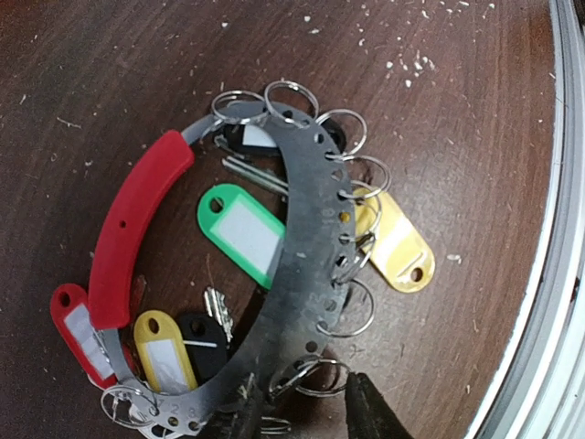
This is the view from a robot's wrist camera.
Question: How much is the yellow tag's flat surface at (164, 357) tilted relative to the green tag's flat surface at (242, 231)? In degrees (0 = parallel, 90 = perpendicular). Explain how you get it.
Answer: Normal (right, down, forward): x=0.10, y=-0.15, z=-0.98
Other normal: x=0.03, y=-0.13, z=-0.99
Result: 4 degrees.

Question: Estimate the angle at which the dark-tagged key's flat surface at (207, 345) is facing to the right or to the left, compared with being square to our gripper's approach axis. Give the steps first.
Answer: Normal (right, down, forward): x=0.01, y=-0.19, z=-0.98
Fingers: x=0.04, y=-0.39, z=0.92
Result: Right by 4 degrees.

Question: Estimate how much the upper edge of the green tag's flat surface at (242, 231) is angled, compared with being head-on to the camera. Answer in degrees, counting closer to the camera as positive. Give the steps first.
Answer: Normal (right, down, forward): x=0.03, y=-0.13, z=-0.99
Result: -5

